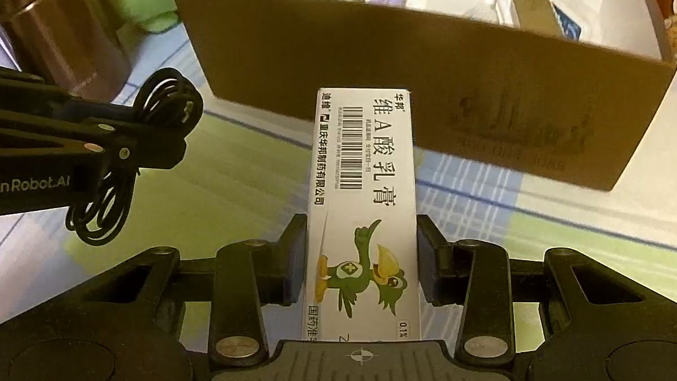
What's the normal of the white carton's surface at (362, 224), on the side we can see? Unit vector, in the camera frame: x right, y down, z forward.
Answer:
x=-0.04, y=-0.43, z=-0.90
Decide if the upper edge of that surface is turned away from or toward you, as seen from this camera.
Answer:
away
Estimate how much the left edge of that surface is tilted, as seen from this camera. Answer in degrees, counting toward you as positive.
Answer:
0
